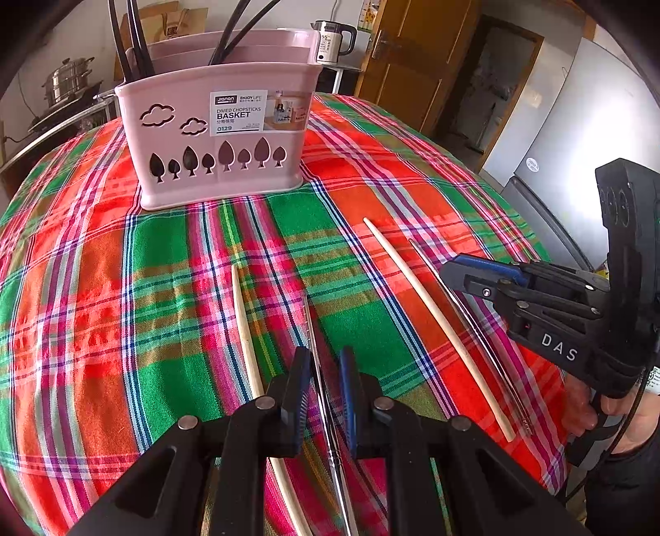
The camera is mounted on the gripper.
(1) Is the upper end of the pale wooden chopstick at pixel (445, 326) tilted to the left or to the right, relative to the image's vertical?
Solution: Left
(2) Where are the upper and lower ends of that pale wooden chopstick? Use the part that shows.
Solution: (363, 218) and (512, 440)
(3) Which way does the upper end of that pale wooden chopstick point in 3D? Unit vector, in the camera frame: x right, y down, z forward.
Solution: (-0.48, -0.75, 0.45)
